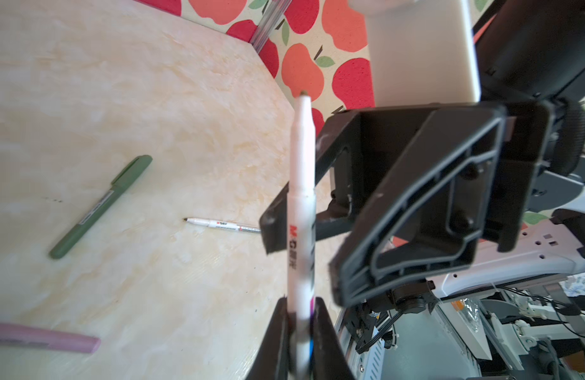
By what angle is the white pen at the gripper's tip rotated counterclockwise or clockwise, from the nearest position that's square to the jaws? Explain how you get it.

Ends: upper [302, 92]; lower [299, 379]
Axis, lower to upper (right, down, forward): (0.00, -0.98, -0.18)
Fingers: (0.02, -0.47, 0.88)
Result: 1° clockwise

